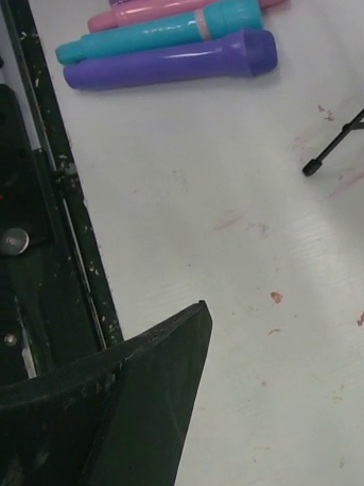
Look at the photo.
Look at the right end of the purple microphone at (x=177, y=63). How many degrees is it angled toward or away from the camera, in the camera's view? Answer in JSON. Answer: {"direction": "toward", "degrees": 20}
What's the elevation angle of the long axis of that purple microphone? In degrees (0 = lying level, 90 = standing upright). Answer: 4°
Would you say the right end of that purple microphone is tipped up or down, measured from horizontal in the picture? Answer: up
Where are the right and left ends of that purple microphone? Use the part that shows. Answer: (x=276, y=49) and (x=65, y=79)
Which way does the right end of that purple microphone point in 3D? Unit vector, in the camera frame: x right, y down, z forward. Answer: x=0.91, y=-0.12, z=-0.39
